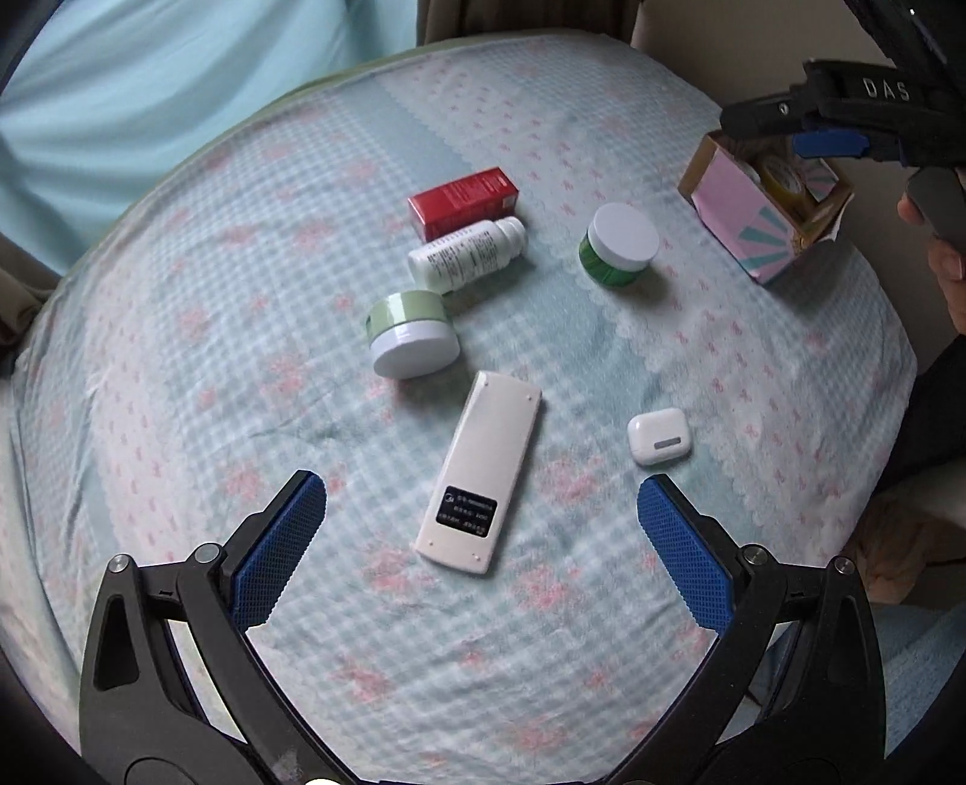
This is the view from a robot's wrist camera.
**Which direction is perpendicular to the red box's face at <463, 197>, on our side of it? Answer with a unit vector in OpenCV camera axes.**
x=0.08, y=-0.20, z=-0.98

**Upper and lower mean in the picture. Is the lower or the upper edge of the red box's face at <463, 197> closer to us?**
the lower edge

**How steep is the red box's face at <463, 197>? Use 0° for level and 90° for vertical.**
5°

